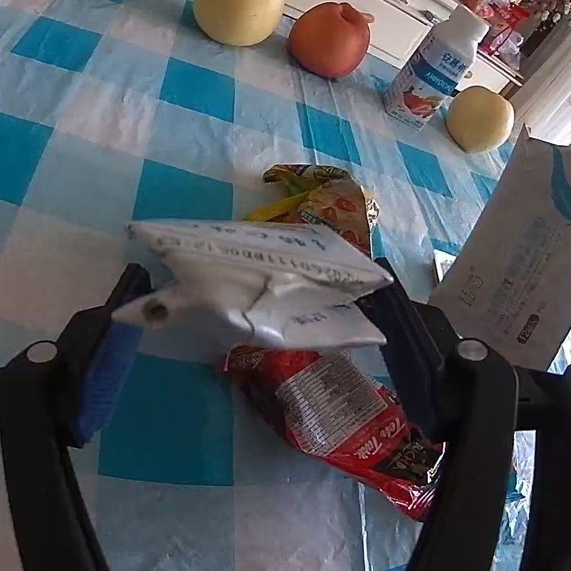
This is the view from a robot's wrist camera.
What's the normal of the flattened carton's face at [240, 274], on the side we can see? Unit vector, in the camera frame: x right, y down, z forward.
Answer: x=0.05, y=-0.57, z=-0.82
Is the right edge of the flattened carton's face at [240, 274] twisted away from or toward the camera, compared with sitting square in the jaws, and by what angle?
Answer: toward the camera by 1 degree
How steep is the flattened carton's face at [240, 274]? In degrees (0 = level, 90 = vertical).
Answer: 26 degrees
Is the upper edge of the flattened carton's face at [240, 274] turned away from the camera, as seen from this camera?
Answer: yep
